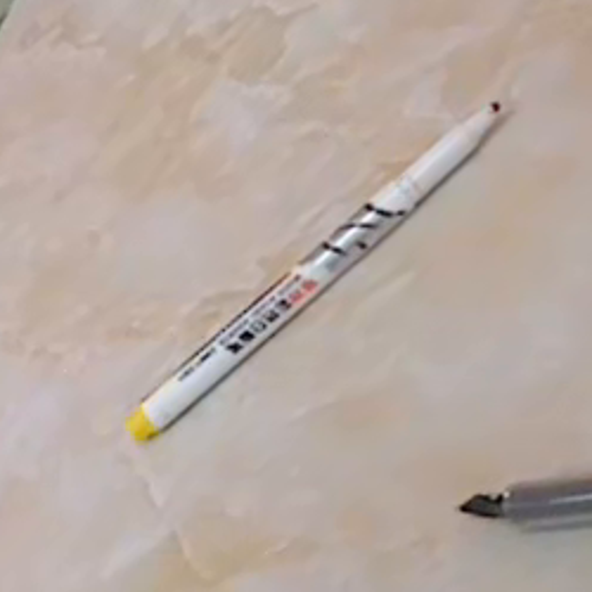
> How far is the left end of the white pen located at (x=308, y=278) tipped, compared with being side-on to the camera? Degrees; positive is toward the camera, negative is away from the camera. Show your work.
Ends: left (x=130, y=434); right (x=505, y=105)
Axis, right to left (right, down, forward): (-0.77, 0.63, 0.09)
Result: -5
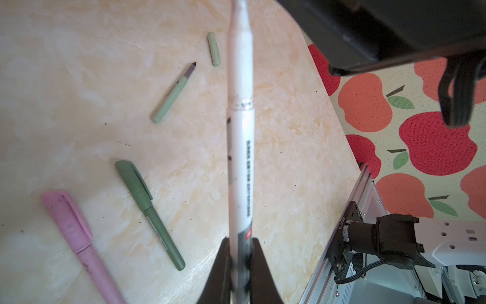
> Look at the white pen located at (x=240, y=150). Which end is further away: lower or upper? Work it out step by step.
Ends: upper (x=239, y=0); lower (x=240, y=303)
Axis, lower to upper (right, down, forward): (0.00, -0.95, -0.31)
Result: the lower end
